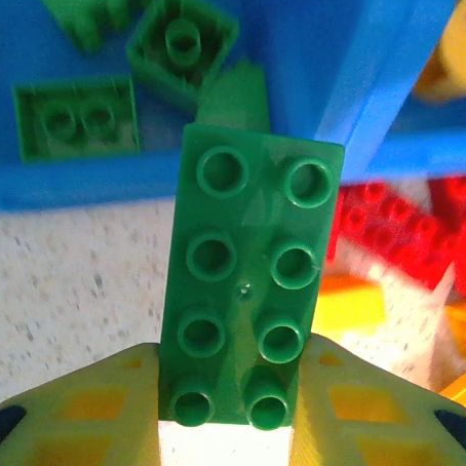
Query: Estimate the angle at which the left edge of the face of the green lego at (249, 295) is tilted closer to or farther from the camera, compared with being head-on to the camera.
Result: Closer to the camera by 7°
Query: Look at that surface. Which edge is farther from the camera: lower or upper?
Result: The lower edge
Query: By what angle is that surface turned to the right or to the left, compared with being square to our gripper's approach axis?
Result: To the right by 4°
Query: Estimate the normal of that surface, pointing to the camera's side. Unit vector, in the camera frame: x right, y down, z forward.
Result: (0.08, 0.22, -0.97)
